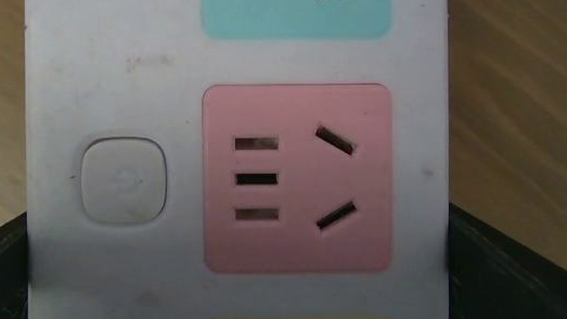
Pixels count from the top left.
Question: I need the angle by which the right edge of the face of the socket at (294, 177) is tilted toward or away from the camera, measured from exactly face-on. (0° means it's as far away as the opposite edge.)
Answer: 8° away from the camera.

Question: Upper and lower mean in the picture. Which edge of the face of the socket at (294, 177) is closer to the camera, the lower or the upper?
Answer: The upper edge.

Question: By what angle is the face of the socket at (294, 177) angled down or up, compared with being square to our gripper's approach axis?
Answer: 29° up.

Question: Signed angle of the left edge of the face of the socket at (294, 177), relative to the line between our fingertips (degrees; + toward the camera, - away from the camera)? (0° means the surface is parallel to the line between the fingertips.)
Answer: 1

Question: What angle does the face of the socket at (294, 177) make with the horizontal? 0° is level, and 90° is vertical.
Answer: 2°.

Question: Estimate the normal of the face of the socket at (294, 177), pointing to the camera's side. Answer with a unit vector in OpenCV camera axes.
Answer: x=0.11, y=0.13, z=-0.98

